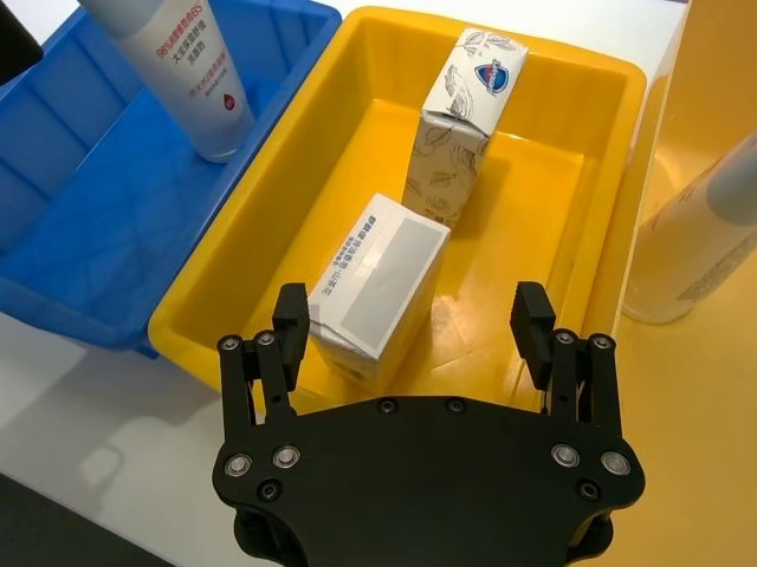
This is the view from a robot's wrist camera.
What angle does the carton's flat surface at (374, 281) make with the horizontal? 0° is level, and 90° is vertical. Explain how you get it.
Normal (right, down, forward): (0.00, -0.36, -0.93)
Up: (-0.10, -0.38, -0.92)
Result: 6 deg

